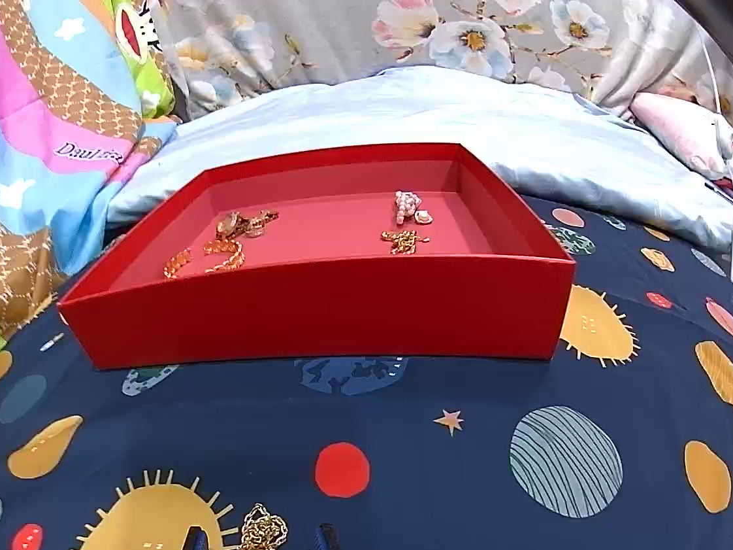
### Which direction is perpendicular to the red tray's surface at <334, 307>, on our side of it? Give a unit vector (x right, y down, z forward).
[-0.02, 0.52, -0.86]

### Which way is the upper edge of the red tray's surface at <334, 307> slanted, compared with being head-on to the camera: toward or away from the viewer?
Toward

